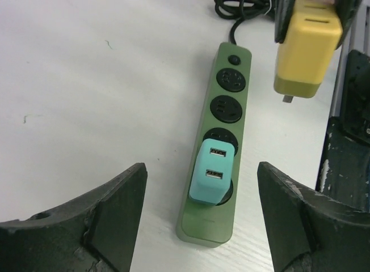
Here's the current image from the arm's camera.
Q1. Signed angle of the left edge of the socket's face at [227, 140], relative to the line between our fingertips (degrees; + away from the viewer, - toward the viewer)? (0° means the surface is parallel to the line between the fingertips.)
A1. -12

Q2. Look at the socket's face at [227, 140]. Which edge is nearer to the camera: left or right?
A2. The left edge.

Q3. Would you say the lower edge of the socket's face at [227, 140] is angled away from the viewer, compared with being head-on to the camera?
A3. No.

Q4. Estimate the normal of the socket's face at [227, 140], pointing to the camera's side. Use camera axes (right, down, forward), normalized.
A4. x=0.14, y=-0.49, z=-0.86

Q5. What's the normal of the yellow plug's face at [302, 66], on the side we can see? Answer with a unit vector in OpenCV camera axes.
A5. x=-0.26, y=0.73, z=-0.64

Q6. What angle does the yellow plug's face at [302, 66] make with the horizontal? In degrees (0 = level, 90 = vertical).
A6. 81°.

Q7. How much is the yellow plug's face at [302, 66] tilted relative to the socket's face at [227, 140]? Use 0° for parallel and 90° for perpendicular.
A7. 81°.

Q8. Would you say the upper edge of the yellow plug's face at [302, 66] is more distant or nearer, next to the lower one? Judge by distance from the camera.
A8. Nearer.

